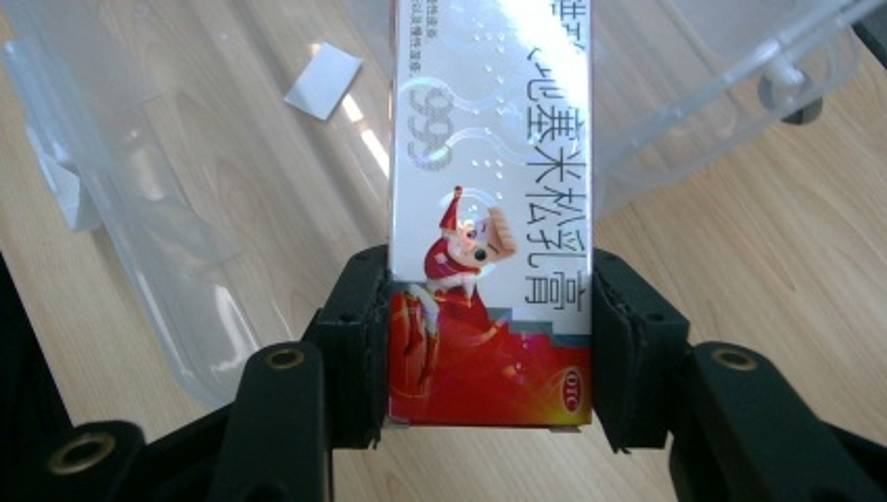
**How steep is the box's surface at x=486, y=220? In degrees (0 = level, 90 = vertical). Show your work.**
Normal (right, down, forward): x=-0.03, y=-0.08, z=-1.00
Up: x=0.09, y=-0.23, z=-0.97
Result: 11°

